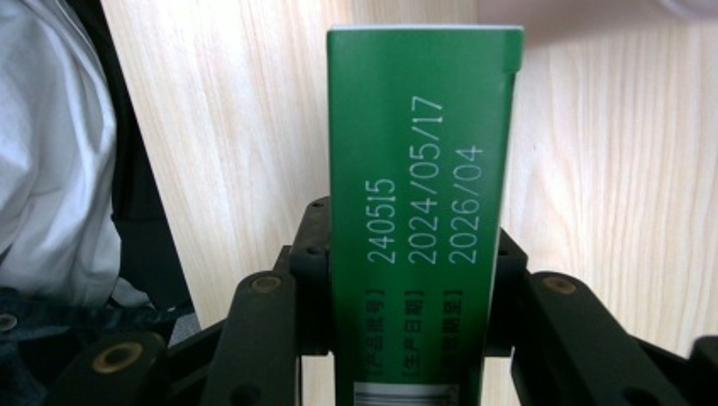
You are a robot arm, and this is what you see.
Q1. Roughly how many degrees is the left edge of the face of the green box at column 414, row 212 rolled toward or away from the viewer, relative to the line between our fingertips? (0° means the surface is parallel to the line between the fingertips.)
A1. Away by 2 deg.

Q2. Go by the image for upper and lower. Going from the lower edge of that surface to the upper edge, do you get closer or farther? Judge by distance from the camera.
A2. Closer.

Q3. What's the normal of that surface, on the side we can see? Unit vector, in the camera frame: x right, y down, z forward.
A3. (-0.04, 0.30, -0.95)

